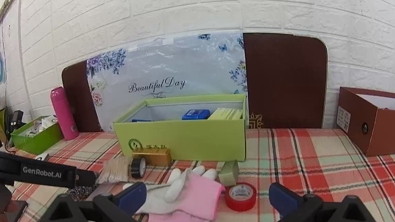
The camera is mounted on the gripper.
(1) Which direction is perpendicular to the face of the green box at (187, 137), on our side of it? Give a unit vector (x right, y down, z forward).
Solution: (-0.23, 0.38, -0.89)
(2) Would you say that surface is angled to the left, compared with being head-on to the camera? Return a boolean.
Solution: true
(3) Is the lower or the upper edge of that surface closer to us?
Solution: the upper edge
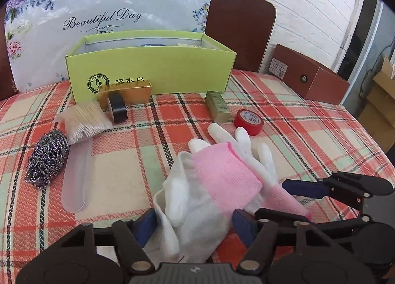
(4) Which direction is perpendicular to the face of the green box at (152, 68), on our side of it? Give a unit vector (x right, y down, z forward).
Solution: (0.34, 0.71, -0.62)
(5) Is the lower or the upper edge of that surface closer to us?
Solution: the upper edge
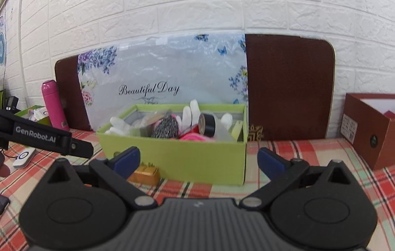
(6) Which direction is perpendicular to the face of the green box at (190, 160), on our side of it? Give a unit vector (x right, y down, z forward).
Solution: (-0.23, 0.48, -0.85)
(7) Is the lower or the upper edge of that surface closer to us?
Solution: the upper edge
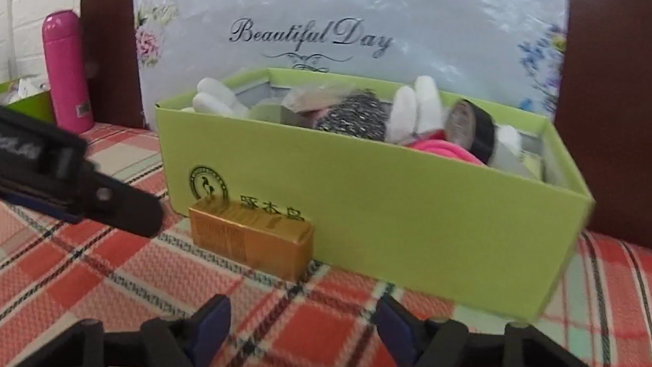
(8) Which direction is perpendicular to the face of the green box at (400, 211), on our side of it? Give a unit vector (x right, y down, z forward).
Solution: (-0.40, 0.44, -0.80)
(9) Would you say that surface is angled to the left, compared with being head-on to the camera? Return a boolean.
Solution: true
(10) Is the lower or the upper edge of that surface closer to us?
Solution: the upper edge
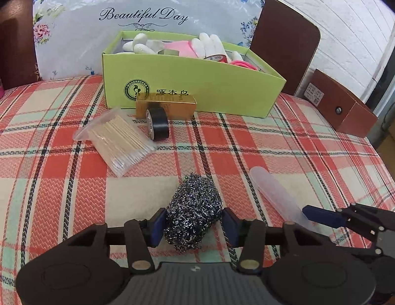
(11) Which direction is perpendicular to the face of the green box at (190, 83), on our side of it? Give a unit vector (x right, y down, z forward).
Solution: (0.19, 0.77, -0.61)
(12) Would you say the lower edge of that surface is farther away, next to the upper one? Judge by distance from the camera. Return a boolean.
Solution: true
